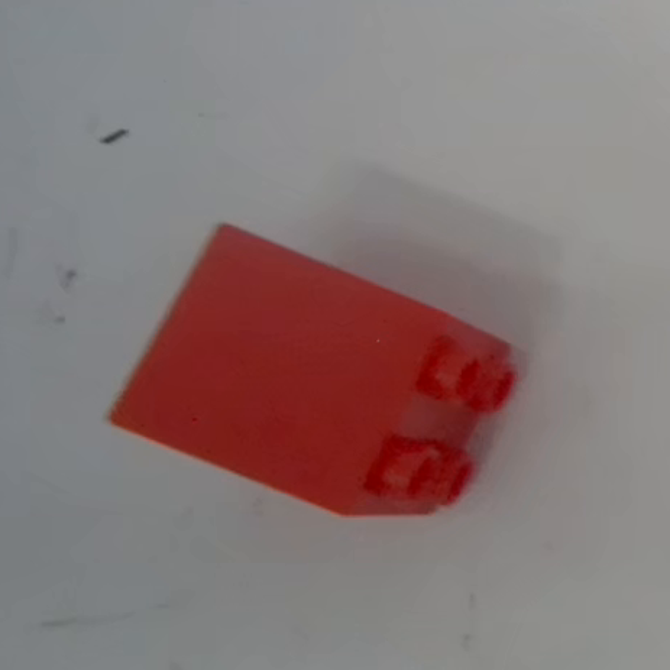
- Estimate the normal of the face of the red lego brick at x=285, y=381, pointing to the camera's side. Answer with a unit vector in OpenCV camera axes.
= x=-0.43, y=-0.18, z=-0.88
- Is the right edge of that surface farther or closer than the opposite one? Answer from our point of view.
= Closer.
